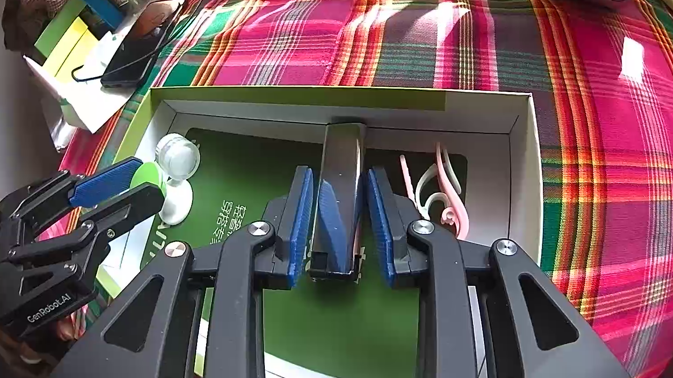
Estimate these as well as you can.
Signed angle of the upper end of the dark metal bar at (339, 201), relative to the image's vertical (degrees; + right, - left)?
5
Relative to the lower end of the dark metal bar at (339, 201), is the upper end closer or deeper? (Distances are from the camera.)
deeper
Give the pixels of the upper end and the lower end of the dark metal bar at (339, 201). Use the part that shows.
(345, 121) and (332, 280)
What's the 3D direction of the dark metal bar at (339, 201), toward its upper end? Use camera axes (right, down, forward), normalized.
[0.08, -0.96, 0.26]
